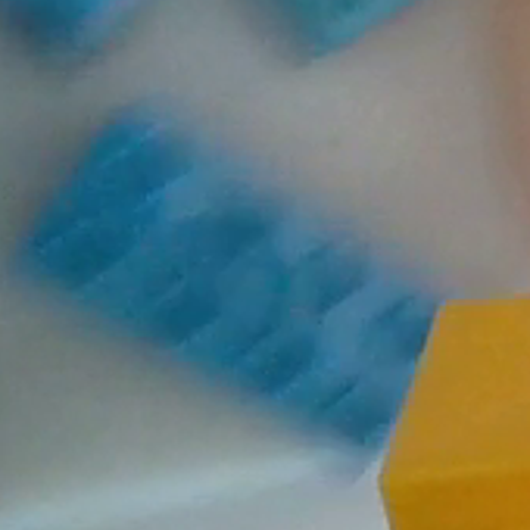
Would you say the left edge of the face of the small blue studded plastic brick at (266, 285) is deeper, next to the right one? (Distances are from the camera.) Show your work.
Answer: Normal (right, down, forward): x=0.18, y=0.03, z=-0.98
Result: no
